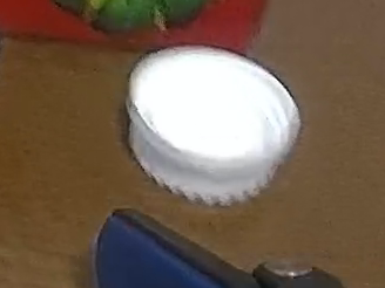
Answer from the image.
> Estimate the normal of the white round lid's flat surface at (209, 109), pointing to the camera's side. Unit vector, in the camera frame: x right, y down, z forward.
(0.19, -0.70, -0.69)
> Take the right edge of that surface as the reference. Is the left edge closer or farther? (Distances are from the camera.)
closer
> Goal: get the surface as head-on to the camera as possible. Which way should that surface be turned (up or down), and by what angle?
turn it down by 48°
